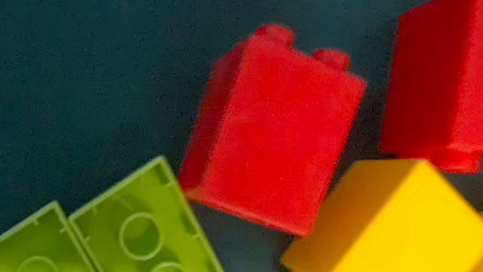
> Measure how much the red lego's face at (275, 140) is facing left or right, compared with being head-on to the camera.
21 degrees right
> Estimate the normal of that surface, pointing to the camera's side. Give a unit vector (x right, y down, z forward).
(0.29, -0.01, -0.96)
